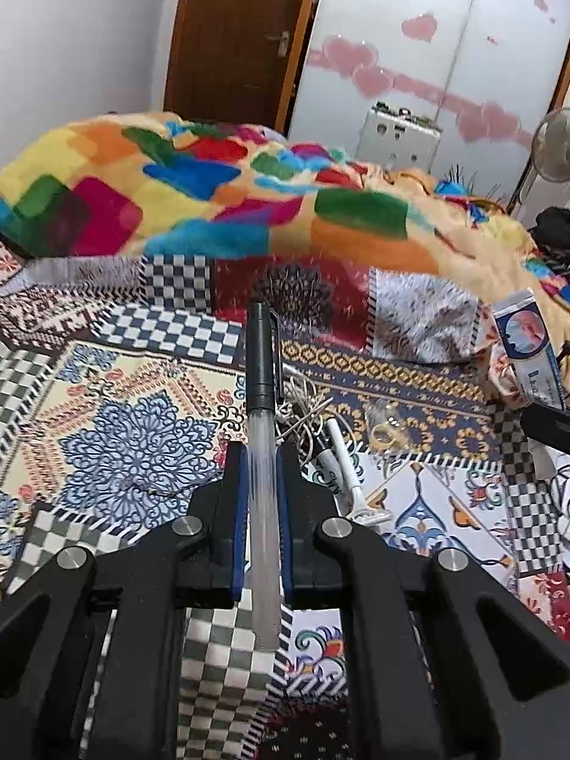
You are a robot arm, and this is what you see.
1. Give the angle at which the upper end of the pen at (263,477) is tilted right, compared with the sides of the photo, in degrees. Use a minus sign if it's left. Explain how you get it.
Ends: upper (261,301); lower (265,650)
Result: -1
